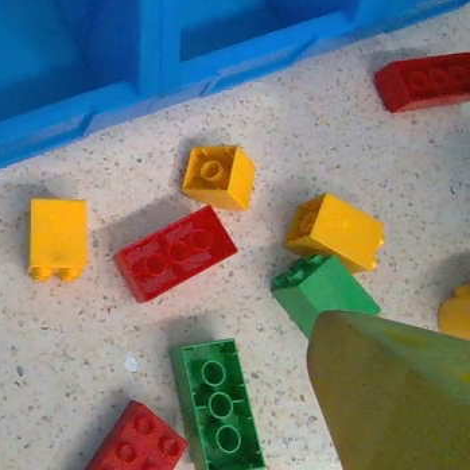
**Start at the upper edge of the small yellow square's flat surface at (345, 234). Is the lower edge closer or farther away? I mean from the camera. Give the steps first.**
Normal (right, down, forward): [0.41, -0.19, -0.89]
Result: closer

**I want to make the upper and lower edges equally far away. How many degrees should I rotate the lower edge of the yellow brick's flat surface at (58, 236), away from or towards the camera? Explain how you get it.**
Normal (right, down, forward): [0.40, -0.19, -0.90]
Result: turn it 10 deg away from the camera

